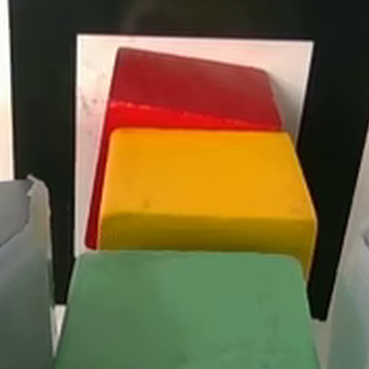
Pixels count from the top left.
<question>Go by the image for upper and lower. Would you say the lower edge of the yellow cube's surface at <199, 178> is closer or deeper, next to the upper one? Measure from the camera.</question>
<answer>closer</answer>
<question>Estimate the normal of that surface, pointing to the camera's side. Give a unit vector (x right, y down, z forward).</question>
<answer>x=0.05, y=-0.88, z=-0.47</answer>
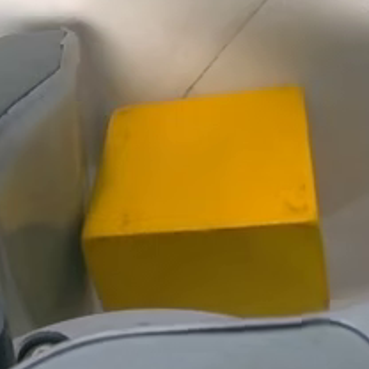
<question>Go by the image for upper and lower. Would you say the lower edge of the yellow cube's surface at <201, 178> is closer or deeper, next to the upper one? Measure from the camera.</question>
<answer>closer</answer>
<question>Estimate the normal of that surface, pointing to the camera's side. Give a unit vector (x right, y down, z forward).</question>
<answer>x=-0.17, y=-0.75, z=-0.64</answer>
